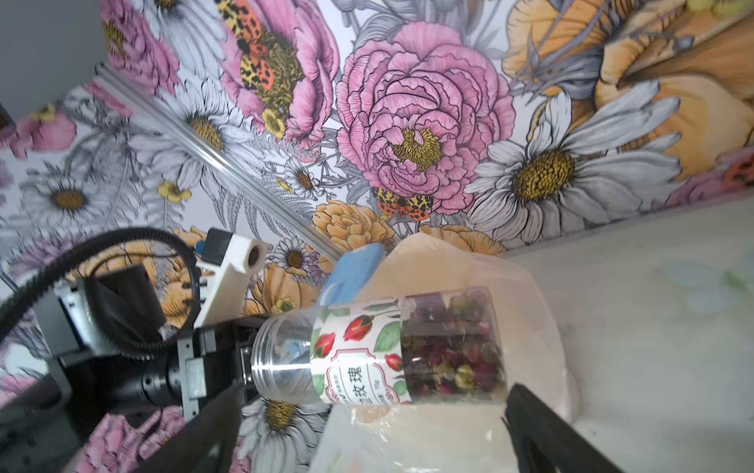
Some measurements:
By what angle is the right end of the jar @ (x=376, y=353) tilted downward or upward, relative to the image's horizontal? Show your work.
Ends: right (x=499, y=343); left (x=251, y=363)
Result: Up by 5 degrees
